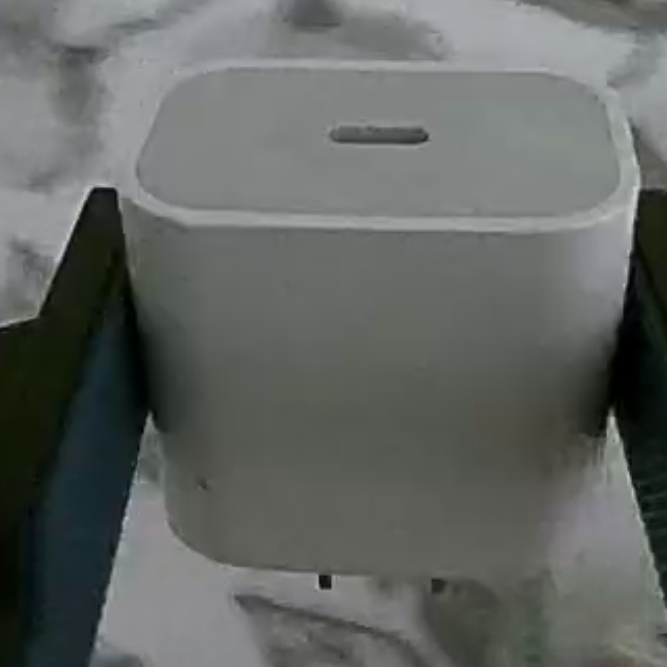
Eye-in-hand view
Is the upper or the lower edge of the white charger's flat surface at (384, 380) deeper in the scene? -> the lower edge
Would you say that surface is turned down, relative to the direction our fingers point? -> yes
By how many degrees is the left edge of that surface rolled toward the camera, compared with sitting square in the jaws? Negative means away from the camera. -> -5
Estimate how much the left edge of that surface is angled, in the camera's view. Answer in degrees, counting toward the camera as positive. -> -5
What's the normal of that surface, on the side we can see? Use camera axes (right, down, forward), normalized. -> (-0.09, 0.72, -0.68)
